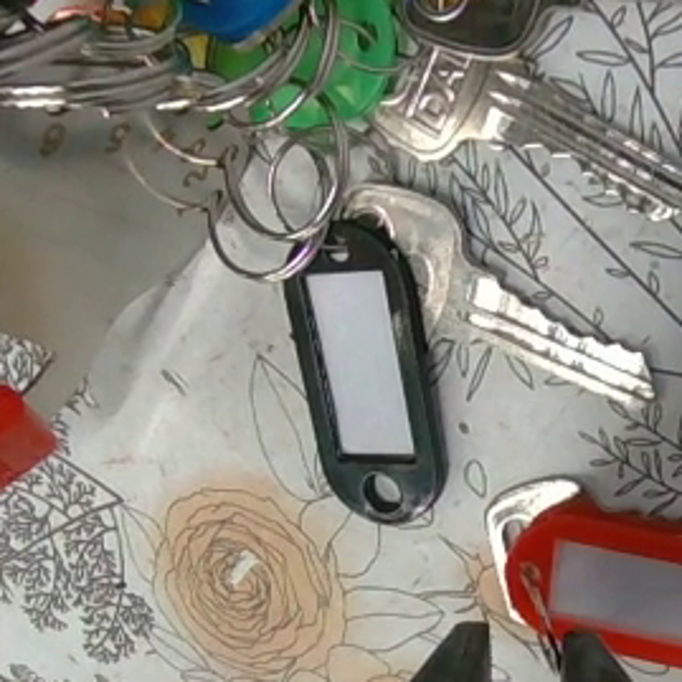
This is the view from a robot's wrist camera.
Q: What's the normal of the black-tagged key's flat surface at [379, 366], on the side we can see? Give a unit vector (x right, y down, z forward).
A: x=-0.53, y=0.26, z=-0.80
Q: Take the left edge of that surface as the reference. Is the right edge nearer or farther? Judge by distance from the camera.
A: nearer
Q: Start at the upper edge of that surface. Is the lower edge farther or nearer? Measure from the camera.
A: farther
